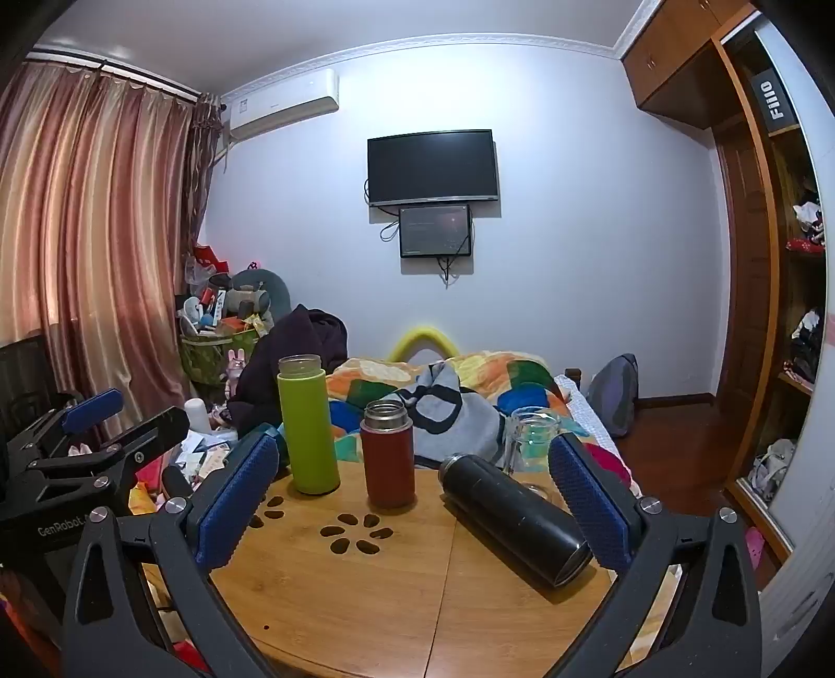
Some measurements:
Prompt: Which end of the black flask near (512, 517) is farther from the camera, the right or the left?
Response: the left end

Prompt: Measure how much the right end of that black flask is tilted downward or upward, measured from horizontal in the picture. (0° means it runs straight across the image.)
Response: 39° downward

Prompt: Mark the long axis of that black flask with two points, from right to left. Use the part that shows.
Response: (581, 571) and (445, 460)

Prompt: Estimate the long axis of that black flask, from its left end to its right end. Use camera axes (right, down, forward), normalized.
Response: (0.42, 0.13, -0.90)

